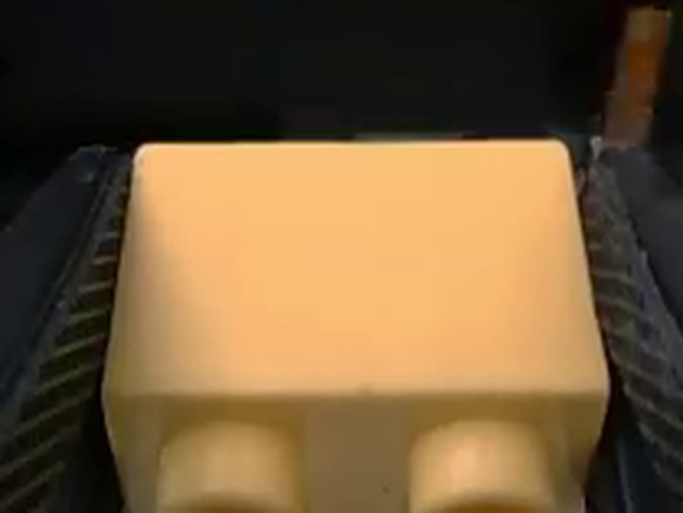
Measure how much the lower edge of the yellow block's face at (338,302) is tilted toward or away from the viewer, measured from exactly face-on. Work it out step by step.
Normal (right, down, forward): (0.00, -0.47, -0.88)
Result: 26° toward
